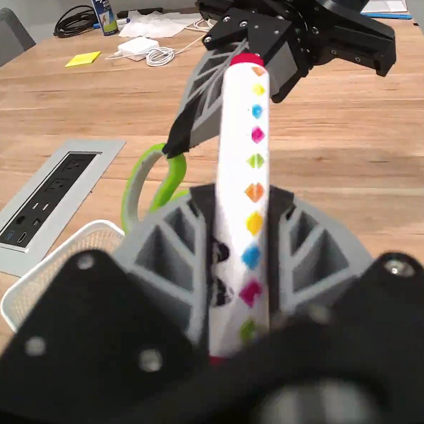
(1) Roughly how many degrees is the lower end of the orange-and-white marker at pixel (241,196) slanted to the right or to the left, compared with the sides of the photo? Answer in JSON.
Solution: {"direction": "left", "degrees": 2}
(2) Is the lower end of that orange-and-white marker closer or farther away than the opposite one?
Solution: Closer
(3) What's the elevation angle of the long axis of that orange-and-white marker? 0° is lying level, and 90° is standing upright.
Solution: 27°
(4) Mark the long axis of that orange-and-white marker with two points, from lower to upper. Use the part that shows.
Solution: (237,358) and (245,53)
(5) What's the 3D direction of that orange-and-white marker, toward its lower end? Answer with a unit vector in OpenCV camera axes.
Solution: [-0.06, 0.97, -0.23]
